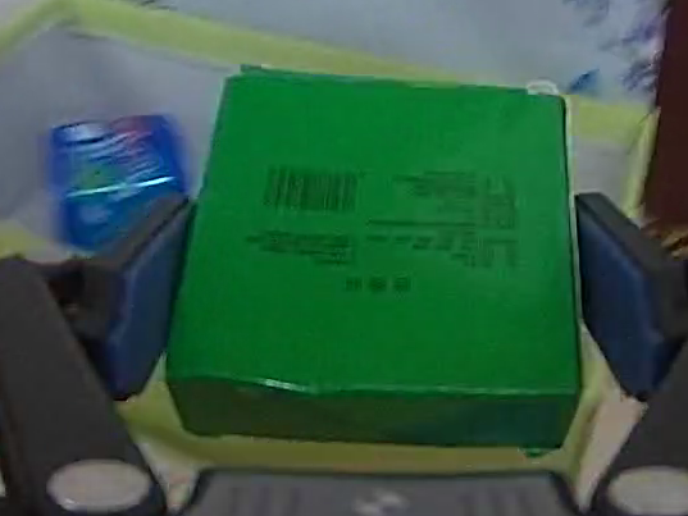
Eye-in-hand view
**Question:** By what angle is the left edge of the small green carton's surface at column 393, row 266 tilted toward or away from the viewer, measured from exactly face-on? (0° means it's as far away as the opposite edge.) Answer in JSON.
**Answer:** {"direction": "toward", "degrees": 2}

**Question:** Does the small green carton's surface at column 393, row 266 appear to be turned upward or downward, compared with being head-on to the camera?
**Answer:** Up

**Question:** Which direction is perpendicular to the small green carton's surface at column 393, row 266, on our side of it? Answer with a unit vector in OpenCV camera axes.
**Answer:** [0.00, -0.49, -0.87]

